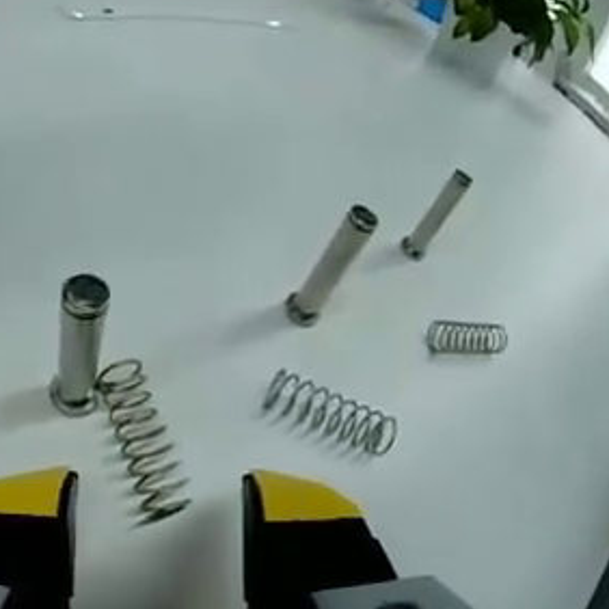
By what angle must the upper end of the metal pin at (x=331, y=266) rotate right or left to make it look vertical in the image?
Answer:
turn it left by 33°
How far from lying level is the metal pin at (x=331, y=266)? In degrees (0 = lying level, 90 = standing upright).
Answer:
90°
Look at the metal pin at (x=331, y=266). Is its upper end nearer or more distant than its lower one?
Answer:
nearer
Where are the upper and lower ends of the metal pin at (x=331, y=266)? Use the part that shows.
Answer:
(x=368, y=209) and (x=293, y=322)
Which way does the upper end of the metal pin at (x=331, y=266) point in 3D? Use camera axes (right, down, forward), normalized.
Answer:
x=0.41, y=-0.59, z=-0.70
